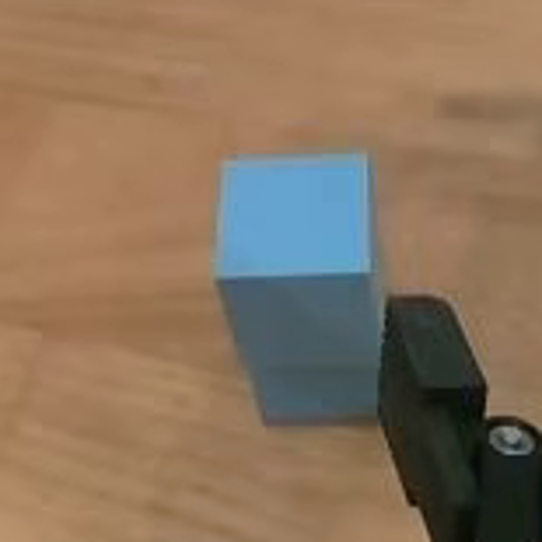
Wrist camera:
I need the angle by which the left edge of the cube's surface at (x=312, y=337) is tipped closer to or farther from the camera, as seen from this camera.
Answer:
farther by 2°
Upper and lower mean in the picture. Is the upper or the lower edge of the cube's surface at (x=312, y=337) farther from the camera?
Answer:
lower
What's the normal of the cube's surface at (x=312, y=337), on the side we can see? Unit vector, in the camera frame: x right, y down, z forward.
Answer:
[-0.03, 0.85, -0.52]
